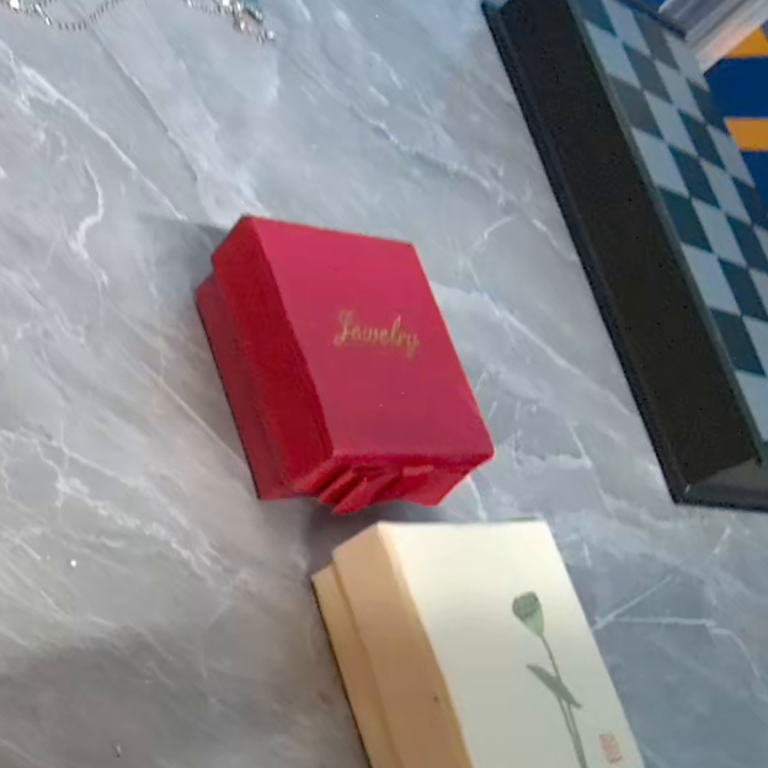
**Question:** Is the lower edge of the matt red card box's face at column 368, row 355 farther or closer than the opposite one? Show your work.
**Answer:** Normal (right, down, forward): [0.69, -0.51, -0.51]
Result: closer

